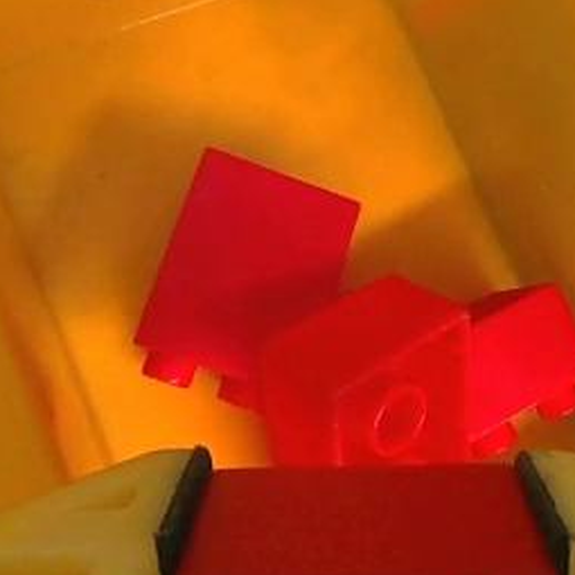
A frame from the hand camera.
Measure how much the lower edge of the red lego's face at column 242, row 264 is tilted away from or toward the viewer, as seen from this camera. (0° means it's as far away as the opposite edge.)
toward by 6 degrees
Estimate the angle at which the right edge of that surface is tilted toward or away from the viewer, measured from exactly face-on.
away by 7 degrees
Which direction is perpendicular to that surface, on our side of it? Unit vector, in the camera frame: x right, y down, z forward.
[0.18, -0.09, -0.98]
